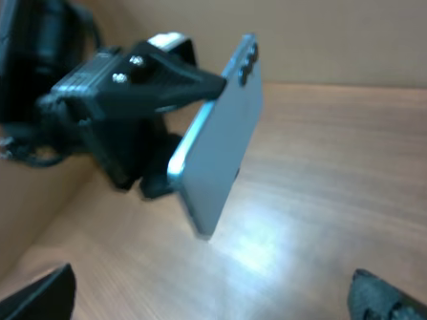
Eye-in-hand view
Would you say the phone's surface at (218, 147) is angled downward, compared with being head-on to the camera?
yes
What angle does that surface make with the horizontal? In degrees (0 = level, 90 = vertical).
78 degrees
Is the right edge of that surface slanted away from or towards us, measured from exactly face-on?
away
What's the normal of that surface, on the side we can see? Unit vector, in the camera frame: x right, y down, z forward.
x=0.90, y=0.10, z=-0.42
